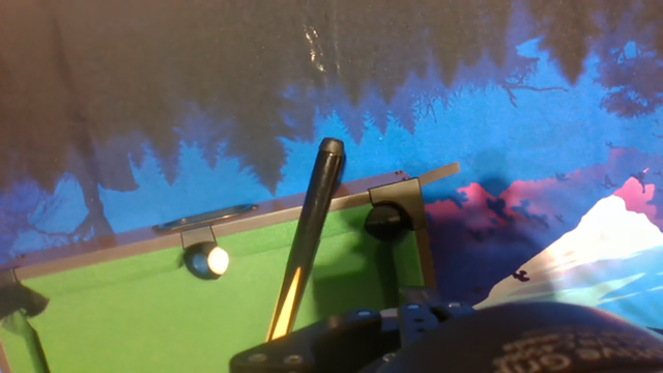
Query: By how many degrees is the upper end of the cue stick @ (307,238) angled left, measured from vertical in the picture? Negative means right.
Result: -16
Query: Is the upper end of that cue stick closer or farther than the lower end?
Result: Closer
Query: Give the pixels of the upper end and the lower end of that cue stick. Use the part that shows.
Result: (335,139) and (277,344)
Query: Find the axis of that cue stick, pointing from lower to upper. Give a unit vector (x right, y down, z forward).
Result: [0.27, -0.95, -0.16]
